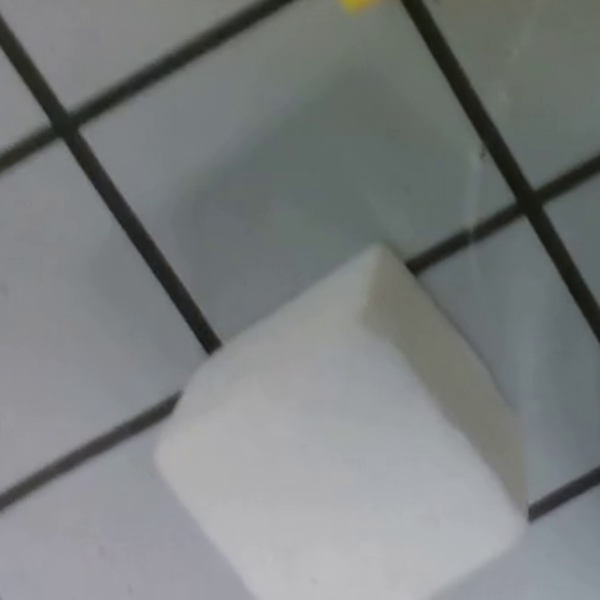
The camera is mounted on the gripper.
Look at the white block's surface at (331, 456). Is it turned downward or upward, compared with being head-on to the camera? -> downward
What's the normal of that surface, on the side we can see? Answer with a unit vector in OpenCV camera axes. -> (-0.13, 0.29, -0.95)
